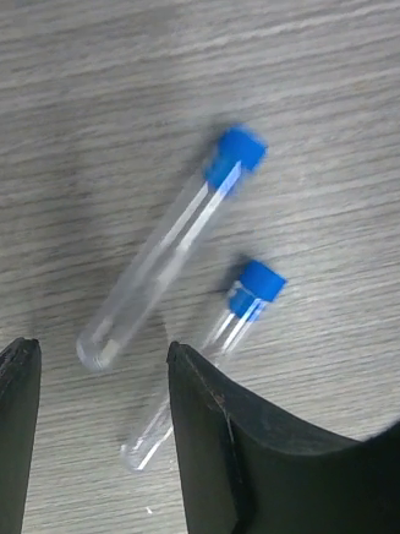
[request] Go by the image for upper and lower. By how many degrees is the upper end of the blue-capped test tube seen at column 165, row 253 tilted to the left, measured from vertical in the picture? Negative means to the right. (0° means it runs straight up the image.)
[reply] -36
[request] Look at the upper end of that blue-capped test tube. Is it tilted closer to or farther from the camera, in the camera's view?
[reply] closer to the camera
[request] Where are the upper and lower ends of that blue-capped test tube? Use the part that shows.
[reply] column 253, row 134 and column 83, row 364
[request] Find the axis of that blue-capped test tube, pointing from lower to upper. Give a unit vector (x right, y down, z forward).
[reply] (0.60, -0.79, -0.14)
